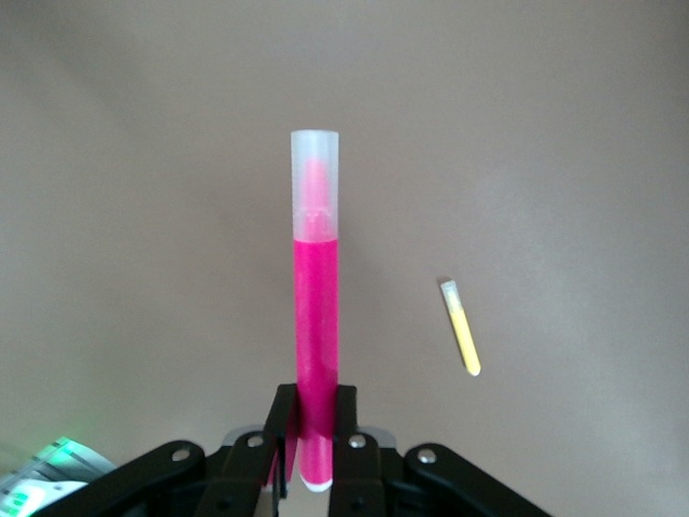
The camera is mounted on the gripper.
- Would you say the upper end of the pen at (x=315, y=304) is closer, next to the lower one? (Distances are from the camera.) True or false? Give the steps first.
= Ends: upper (x=313, y=131); lower (x=318, y=491)
Axis, lower to upper (right, down, forward): [0.00, -0.98, -0.18]
Result: True.
